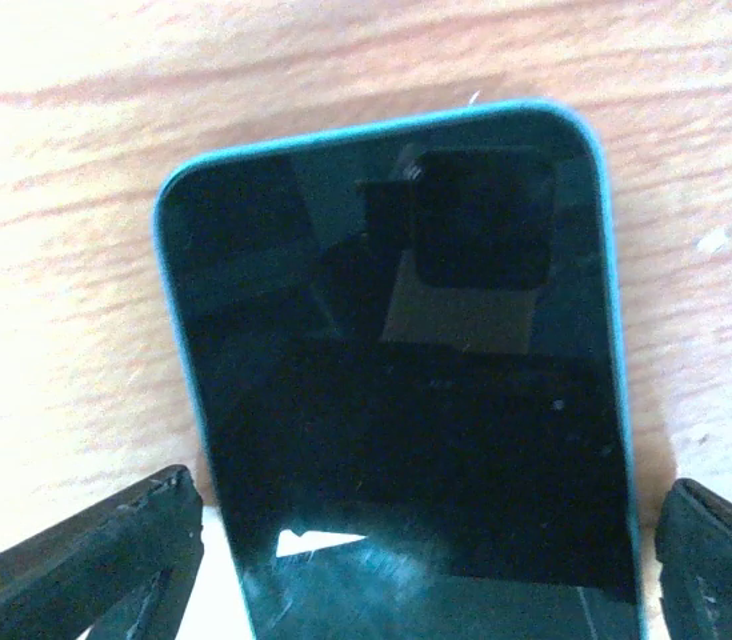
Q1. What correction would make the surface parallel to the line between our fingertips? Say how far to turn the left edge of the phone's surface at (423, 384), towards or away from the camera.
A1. 0°.

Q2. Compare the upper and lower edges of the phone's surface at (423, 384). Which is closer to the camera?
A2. Upper.

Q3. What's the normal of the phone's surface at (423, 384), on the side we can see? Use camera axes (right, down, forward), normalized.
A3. (-0.13, 0.18, -0.97)

